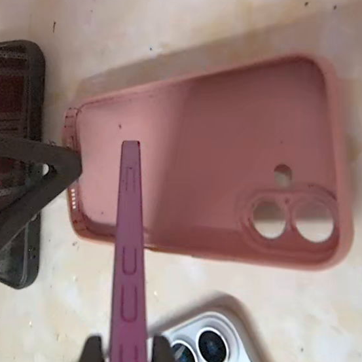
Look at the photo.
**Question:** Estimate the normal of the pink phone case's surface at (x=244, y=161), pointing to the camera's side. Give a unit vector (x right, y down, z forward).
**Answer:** [-0.55, 0.07, -0.83]

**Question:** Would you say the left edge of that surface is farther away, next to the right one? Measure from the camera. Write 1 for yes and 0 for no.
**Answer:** 1

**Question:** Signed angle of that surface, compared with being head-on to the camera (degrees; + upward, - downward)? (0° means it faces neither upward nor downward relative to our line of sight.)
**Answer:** -3

